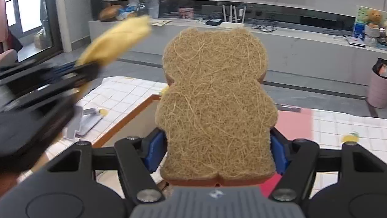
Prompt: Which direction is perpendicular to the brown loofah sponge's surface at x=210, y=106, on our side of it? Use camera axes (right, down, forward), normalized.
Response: (-0.09, -0.30, -0.95)

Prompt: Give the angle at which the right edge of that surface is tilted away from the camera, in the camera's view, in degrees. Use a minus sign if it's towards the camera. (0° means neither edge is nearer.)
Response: -2

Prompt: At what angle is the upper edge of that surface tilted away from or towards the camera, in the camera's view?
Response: 18° away

